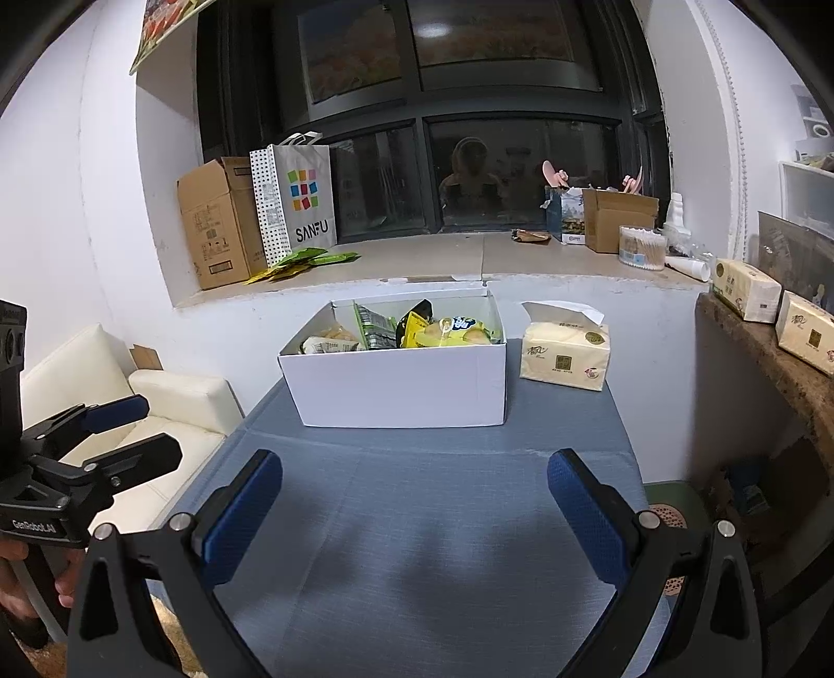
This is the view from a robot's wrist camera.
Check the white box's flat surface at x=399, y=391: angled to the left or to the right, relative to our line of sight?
To the left.
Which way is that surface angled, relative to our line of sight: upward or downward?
Downward.
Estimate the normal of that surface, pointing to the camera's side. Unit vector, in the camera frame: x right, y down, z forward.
x=-0.11, y=0.46, z=-0.88
